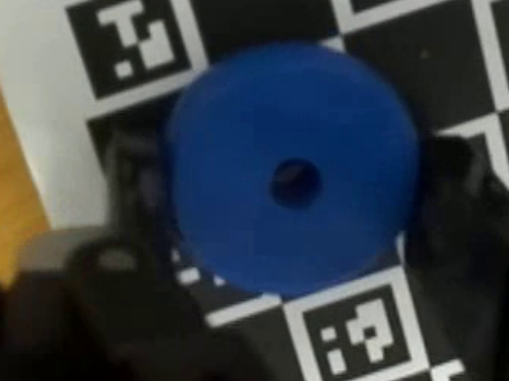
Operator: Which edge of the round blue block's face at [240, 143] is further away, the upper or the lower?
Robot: lower
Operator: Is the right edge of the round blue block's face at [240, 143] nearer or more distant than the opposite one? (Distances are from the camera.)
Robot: more distant
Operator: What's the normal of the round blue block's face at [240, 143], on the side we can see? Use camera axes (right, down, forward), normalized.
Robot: [0.17, 0.32, -0.93]
